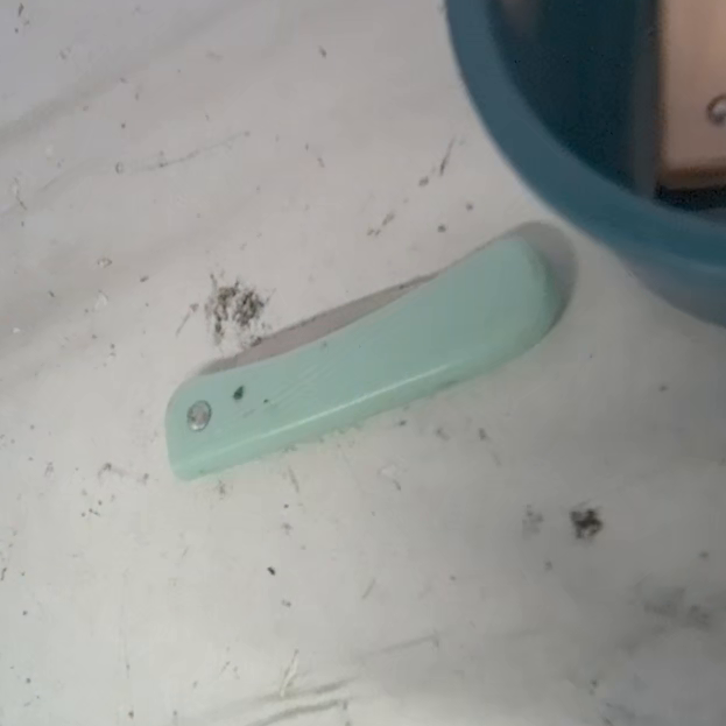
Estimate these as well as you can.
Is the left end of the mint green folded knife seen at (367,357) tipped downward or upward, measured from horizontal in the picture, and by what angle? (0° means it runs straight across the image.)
22° downward.

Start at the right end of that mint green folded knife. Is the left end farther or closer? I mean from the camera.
Farther.

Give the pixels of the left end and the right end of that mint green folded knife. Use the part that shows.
(160,442) and (579,270)

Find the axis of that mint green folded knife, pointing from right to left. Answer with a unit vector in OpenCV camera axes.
[-0.89, 0.34, 0.31]

